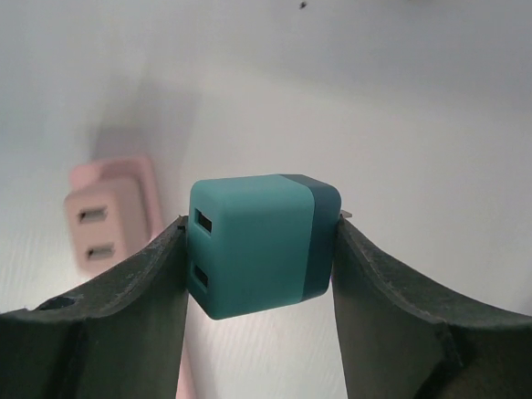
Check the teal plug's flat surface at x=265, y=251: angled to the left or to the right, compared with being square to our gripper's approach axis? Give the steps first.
Normal (right, down, forward): (0.44, 0.30, -0.84)
Fingers: (0.00, -0.81, 0.59)
Result: Right.
